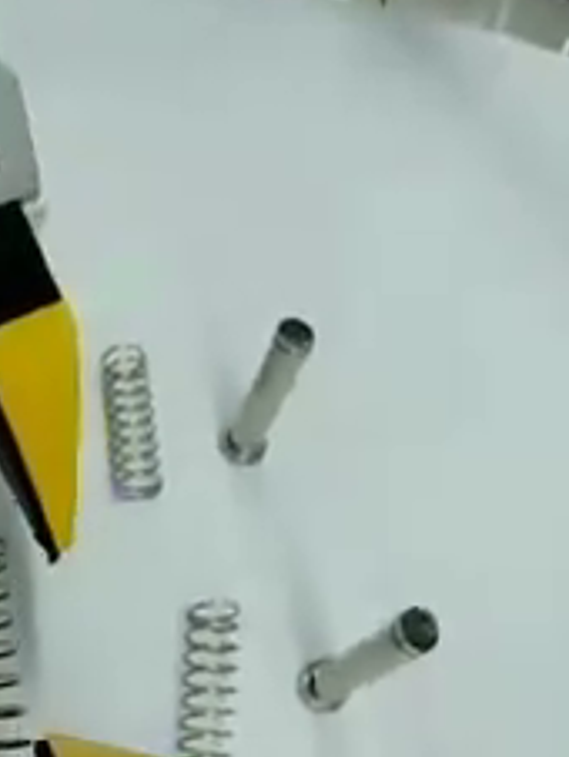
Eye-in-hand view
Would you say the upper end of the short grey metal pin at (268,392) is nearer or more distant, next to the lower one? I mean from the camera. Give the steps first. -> Ends: upper (302,321); lower (232,462)
Axis, lower to upper (right, down, forward): [0.31, -0.59, -0.74]
Result: nearer
